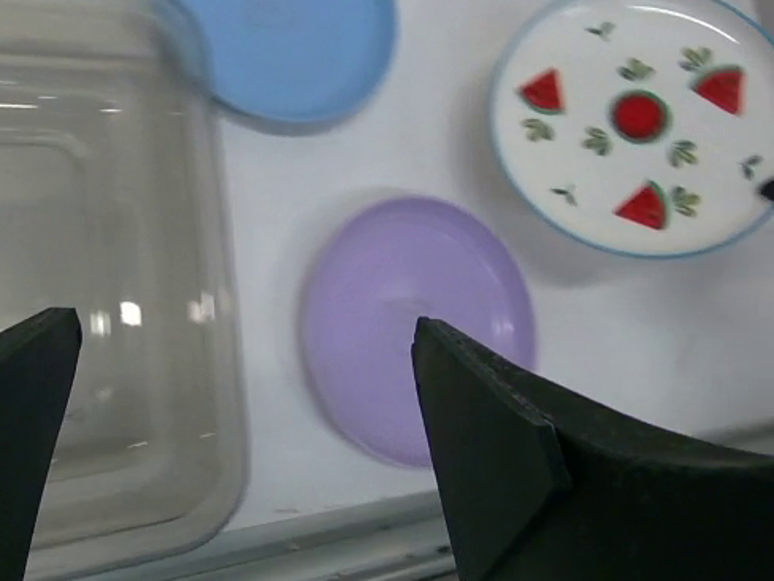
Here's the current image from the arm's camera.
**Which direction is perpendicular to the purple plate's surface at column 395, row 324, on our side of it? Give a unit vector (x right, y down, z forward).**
(0.51, -0.12, -0.85)

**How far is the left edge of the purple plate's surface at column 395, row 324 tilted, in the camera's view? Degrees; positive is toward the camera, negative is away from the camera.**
32

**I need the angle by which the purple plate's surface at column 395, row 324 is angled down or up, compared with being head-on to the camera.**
up by 5 deg

